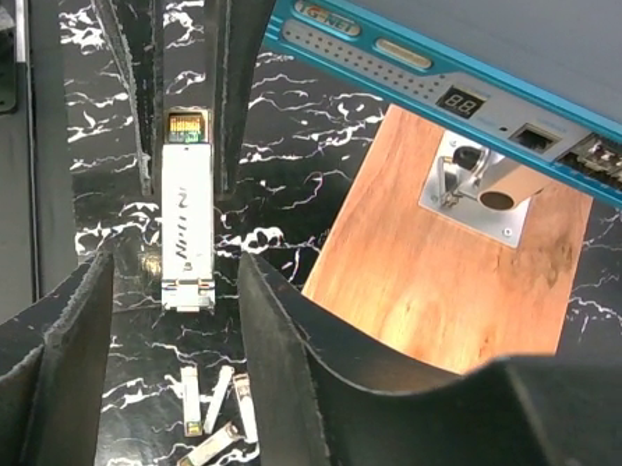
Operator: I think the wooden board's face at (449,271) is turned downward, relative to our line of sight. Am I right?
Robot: no
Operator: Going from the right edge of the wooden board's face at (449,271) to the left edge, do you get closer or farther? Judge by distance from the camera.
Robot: closer
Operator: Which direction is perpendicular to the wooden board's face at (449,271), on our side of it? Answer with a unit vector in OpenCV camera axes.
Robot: x=0.22, y=-0.38, z=-0.90
